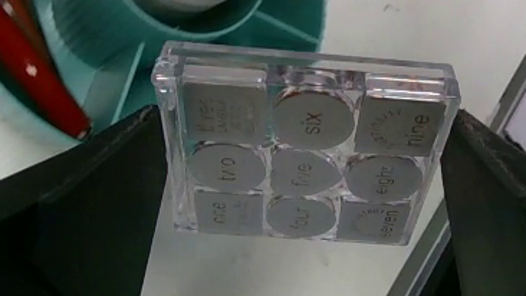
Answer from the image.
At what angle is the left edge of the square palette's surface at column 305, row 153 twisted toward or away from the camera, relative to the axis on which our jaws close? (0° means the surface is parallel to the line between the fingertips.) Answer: Away by 2°
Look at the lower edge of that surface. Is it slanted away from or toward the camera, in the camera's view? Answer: Away
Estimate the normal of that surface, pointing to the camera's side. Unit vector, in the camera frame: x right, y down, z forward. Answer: (-0.12, 0.72, -0.68)
